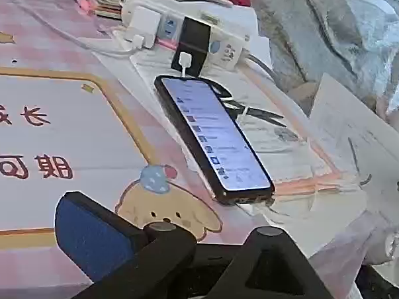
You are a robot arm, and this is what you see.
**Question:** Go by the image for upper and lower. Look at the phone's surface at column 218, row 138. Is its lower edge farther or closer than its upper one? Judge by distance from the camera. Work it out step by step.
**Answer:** Normal (right, down, forward): (0.48, -0.69, -0.53)
Result: Closer

